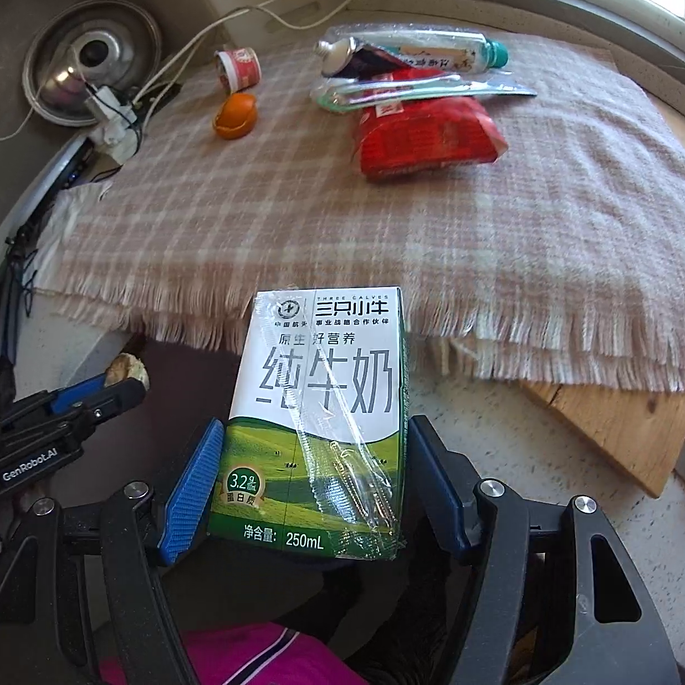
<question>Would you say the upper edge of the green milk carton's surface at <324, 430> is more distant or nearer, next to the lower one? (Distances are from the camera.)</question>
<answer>More distant</answer>
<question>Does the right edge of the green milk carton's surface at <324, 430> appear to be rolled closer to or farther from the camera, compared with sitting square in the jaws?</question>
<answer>Closer to the camera</answer>
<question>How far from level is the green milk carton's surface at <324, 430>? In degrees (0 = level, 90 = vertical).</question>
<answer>10°</answer>
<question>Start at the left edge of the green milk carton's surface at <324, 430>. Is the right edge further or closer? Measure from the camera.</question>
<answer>Closer</answer>
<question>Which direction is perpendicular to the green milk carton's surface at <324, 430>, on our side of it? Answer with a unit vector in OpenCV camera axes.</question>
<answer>(-0.12, -0.49, -0.86)</answer>
